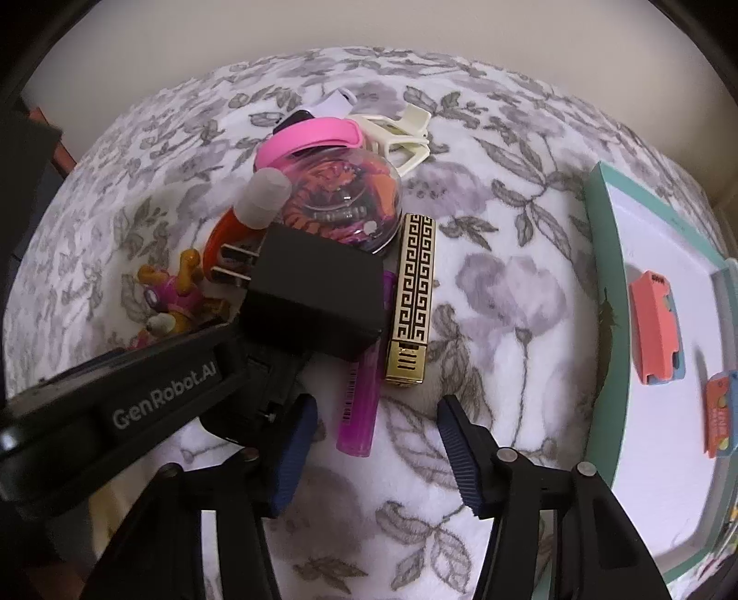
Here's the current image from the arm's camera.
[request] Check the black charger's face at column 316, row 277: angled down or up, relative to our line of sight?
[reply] up
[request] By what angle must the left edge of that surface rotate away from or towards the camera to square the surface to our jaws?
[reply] turn it 24° away from the camera
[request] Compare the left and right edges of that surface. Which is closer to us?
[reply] left
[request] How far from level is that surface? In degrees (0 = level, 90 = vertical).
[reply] 29°
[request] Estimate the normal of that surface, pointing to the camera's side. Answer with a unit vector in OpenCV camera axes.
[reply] x=0.39, y=-0.52, z=-0.76
